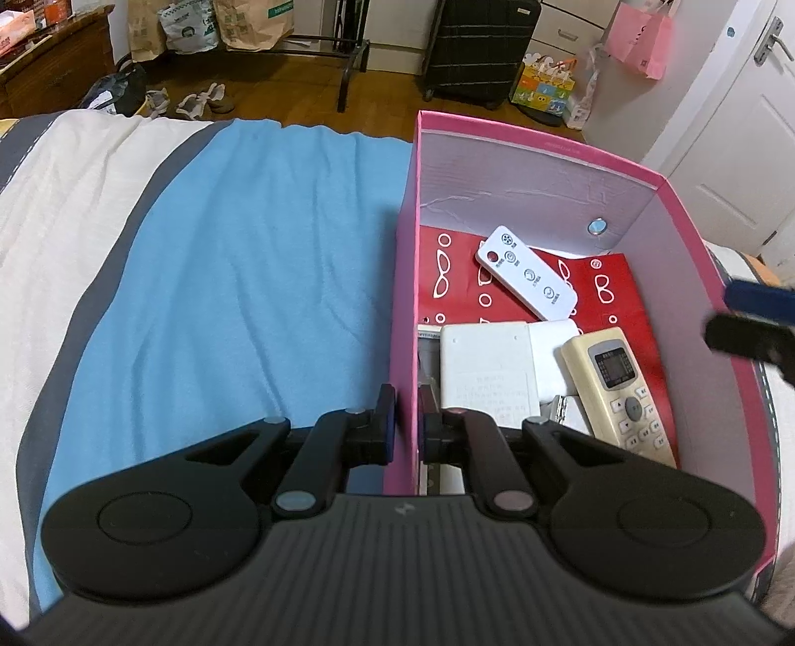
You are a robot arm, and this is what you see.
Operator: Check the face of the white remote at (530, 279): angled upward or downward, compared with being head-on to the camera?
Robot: Up
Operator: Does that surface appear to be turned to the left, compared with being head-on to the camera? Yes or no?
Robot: No
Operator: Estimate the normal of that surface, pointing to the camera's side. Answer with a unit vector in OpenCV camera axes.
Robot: x=0.21, y=-0.30, z=-0.93
